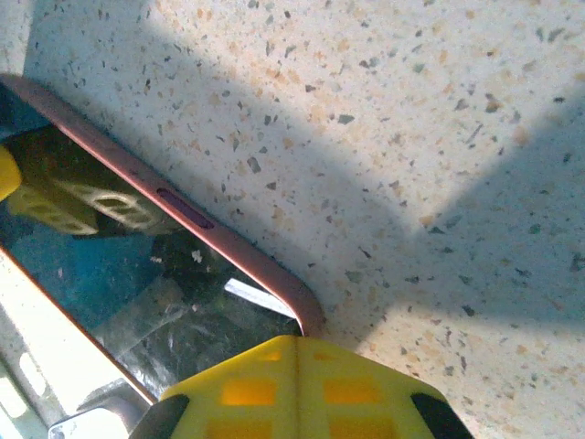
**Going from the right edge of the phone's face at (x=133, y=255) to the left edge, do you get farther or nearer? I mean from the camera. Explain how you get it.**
Normal (right, down, forward): x=-0.42, y=0.22, z=-0.88
Result: farther

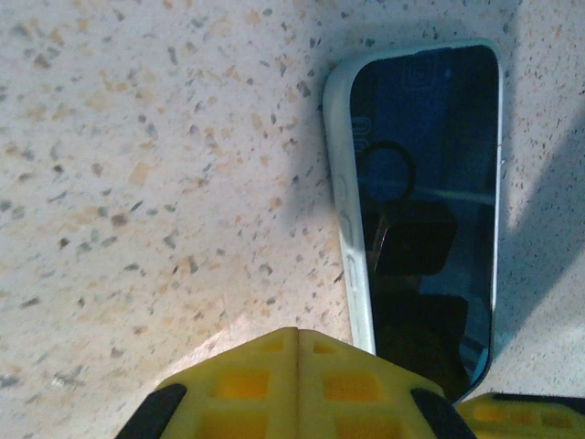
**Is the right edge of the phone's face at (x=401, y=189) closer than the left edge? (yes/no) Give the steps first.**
Normal (right, down, forward): x=0.46, y=0.16, z=-0.87
Result: no

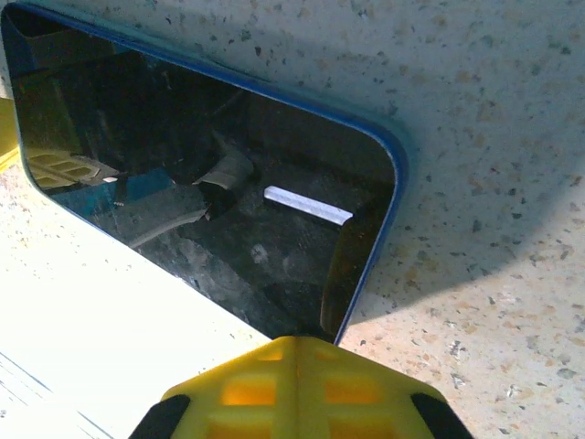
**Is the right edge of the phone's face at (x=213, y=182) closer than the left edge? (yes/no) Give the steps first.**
Normal (right, down, forward): x=-0.44, y=0.34, z=-0.83
Result: yes

